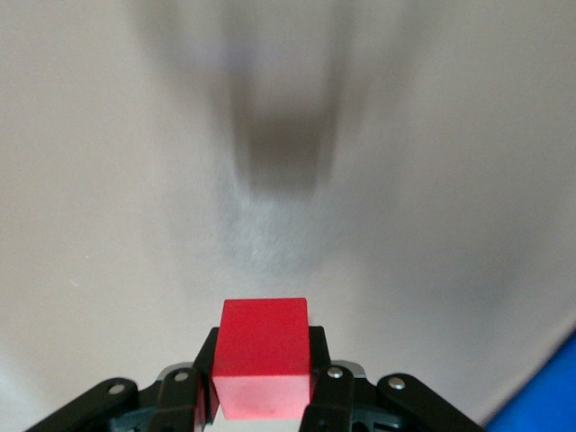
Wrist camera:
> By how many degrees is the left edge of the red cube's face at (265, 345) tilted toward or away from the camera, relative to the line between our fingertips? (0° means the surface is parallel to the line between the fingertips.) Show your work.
Normal (right, down, forward): [-0.03, -0.81, -0.58]
Line between the fingertips: [1.00, -0.01, 0.00]
Result: 1° away from the camera
